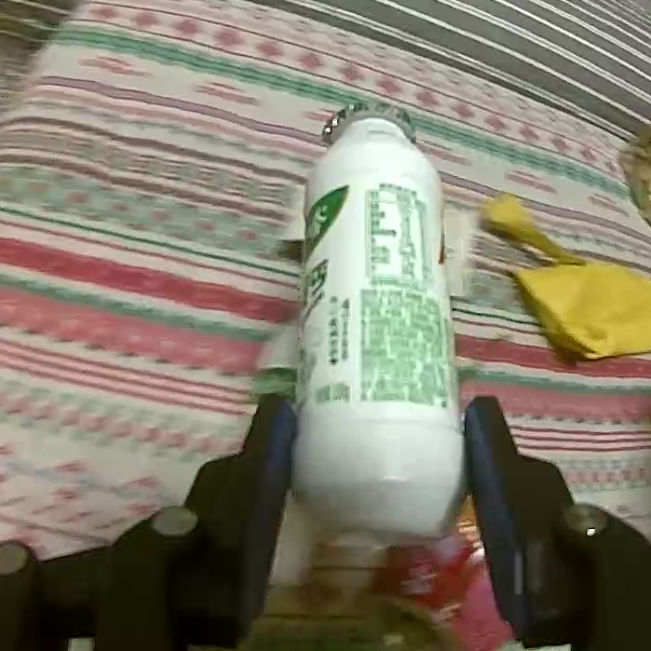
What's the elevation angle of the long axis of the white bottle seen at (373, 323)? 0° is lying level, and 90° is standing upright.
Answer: 2°.
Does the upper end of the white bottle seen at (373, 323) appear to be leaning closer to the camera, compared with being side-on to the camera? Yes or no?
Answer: No.
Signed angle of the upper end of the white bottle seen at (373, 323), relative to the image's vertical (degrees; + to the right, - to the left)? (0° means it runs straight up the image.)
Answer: -1
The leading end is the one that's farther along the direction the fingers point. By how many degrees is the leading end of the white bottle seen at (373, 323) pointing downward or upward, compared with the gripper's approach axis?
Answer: 43° up.
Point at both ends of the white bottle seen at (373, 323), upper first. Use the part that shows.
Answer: (371, 106) and (376, 539)
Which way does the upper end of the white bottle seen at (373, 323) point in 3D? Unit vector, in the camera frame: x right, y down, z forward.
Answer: (0.03, -0.90, 0.44)
